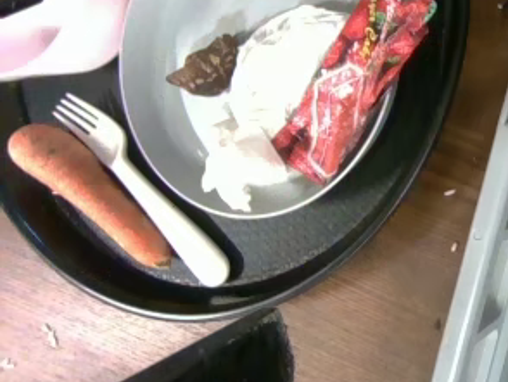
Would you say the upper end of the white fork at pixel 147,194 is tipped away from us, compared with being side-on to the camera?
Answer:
Yes.
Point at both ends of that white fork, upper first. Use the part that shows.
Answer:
63,96 and 222,283
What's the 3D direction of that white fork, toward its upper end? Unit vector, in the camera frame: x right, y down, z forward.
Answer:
[-0.57, -0.69, 0.44]
